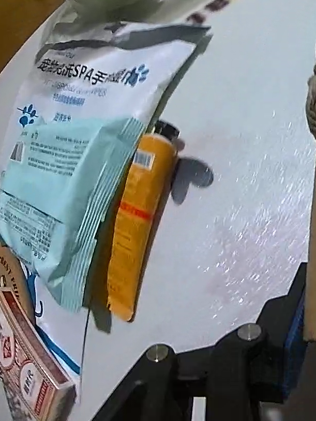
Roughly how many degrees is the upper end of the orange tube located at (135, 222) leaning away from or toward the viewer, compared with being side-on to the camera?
Toward by 6°
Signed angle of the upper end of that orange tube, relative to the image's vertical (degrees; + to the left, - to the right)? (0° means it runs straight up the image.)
-15
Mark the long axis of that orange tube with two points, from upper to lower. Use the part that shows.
(168, 128) and (116, 319)
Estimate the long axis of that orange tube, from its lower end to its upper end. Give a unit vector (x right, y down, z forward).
[0.32, -0.95, -0.04]
